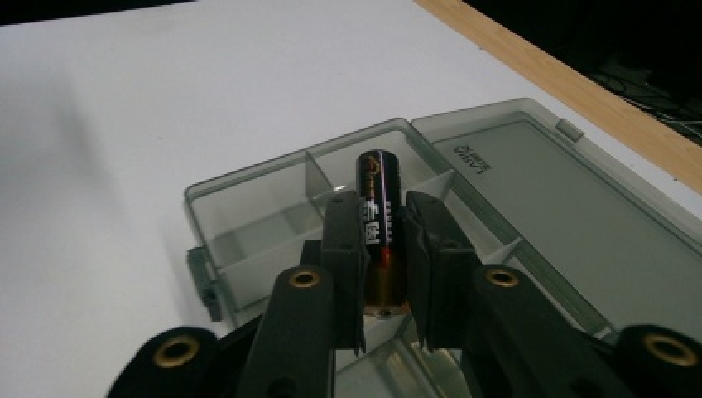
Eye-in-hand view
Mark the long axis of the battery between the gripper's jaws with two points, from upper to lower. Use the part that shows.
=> (377,149) and (388,316)
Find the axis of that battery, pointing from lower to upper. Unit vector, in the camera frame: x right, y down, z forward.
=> x=-0.02, y=-0.86, z=0.52
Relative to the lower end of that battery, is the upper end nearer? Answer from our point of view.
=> No
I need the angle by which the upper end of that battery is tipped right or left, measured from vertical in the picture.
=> 4° left
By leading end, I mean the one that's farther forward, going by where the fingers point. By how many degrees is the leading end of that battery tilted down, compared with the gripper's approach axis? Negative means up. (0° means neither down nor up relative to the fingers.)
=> -42
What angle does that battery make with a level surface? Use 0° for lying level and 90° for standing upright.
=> 7°
